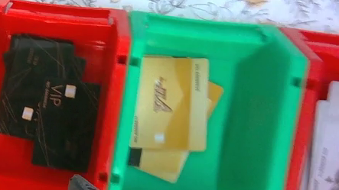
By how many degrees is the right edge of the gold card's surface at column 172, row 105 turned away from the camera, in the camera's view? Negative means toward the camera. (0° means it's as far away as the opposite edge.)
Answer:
18
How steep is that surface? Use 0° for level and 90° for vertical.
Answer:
1°
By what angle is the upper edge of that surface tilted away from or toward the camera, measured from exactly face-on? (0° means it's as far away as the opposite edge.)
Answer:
6° away
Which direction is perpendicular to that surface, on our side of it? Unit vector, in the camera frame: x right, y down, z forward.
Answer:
x=0.30, y=-0.13, z=-0.94
